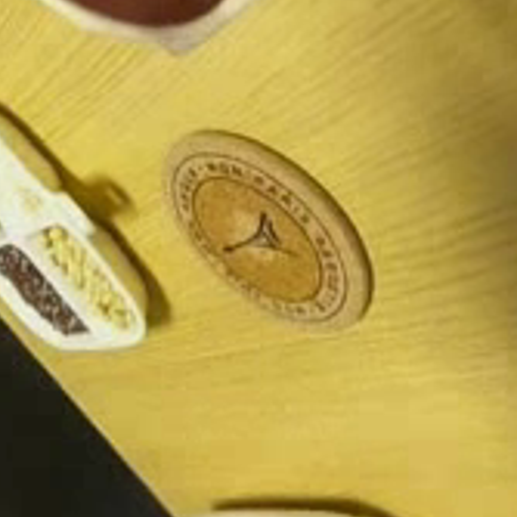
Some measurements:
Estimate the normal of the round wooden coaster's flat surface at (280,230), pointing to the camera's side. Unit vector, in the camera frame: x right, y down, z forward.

x=-0.61, y=0.60, z=-0.51

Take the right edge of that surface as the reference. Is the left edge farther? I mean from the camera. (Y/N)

Y

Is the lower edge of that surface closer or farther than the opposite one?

Farther

